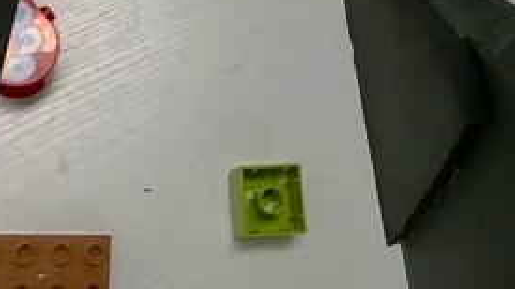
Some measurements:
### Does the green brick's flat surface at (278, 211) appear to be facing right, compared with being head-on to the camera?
Yes

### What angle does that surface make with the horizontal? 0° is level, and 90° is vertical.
2°

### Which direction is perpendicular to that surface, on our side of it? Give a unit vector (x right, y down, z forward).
[0.27, -0.14, -0.95]

